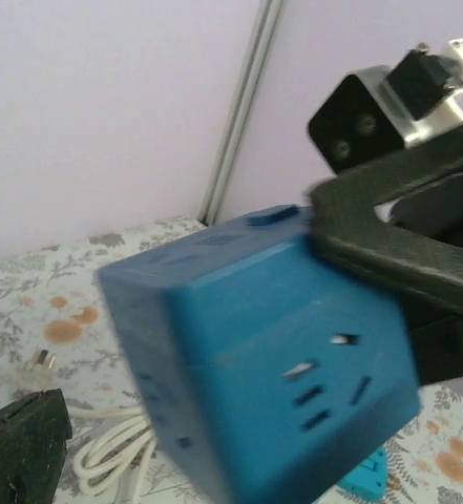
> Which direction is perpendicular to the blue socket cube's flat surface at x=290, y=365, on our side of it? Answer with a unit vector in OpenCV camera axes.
x=0.46, y=0.05, z=-0.89
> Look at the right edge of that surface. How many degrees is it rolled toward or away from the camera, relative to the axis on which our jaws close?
Away by 33°
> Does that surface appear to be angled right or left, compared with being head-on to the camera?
Right
